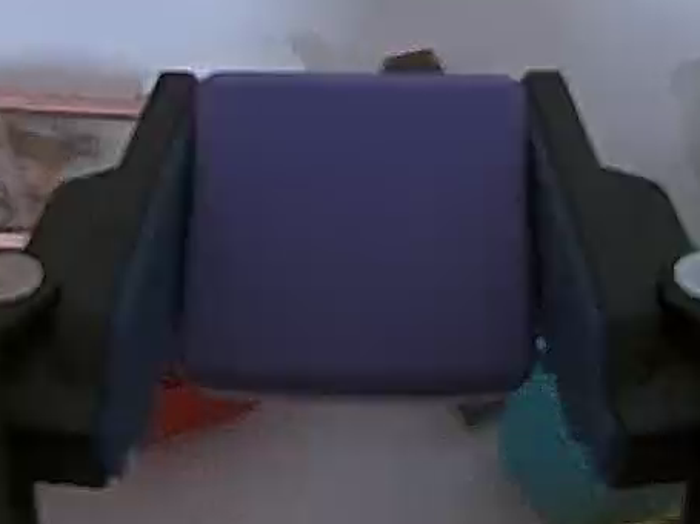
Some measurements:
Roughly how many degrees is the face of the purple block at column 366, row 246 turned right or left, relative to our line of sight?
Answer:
Left by 2°.
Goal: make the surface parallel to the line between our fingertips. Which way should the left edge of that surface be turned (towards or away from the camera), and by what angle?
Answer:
Turn it towards the camera by 3°.
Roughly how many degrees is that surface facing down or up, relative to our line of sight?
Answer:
Up by 10°.
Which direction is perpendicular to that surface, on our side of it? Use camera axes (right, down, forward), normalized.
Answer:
[-0.05, -0.15, -0.99]
